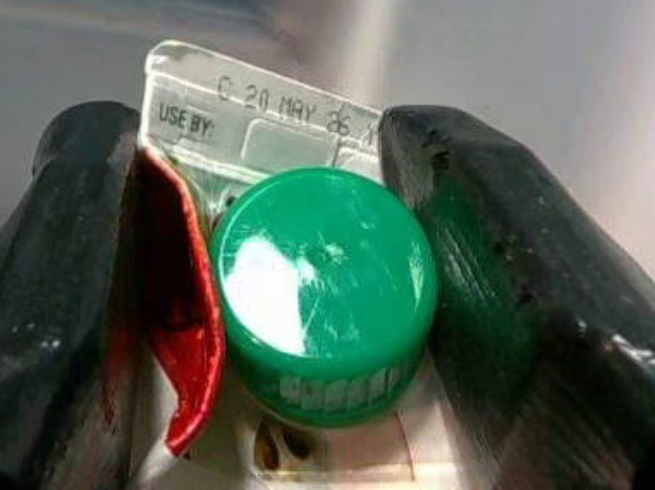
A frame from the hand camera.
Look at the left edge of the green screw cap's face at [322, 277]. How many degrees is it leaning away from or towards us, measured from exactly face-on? Towards us by 6 degrees
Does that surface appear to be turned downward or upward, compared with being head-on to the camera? Upward
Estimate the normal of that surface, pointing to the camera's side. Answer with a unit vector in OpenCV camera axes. (0.10, -0.43, -0.90)
